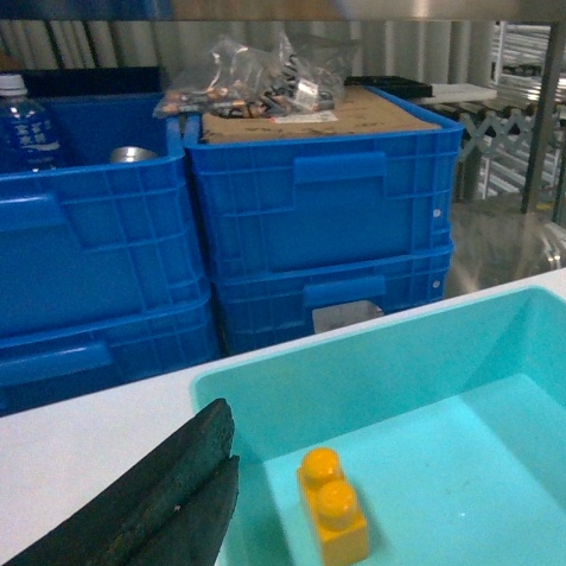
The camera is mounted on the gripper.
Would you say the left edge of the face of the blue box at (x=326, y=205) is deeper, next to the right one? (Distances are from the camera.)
no
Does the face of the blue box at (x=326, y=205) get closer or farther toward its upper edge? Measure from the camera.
closer
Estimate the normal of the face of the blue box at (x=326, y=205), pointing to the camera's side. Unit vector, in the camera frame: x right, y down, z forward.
(0.15, 0.47, -0.87)
